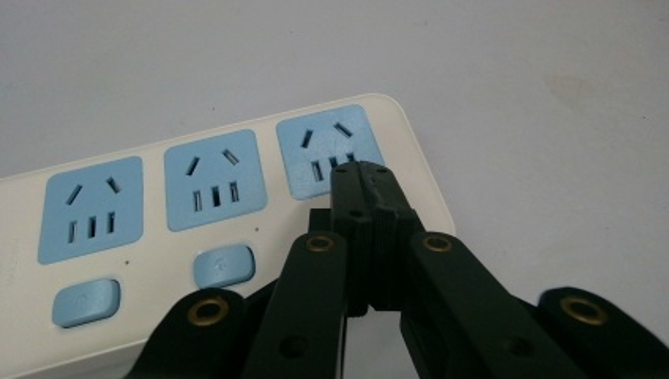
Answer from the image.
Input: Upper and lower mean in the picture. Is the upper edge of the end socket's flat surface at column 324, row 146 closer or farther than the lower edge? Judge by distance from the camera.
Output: Farther.
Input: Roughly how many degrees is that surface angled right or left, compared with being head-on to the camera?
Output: 4° left.
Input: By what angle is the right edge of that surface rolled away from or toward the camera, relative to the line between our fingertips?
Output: 1° toward the camera.
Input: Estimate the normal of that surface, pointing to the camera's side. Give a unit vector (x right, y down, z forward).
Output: [-0.03, -0.45, -0.89]
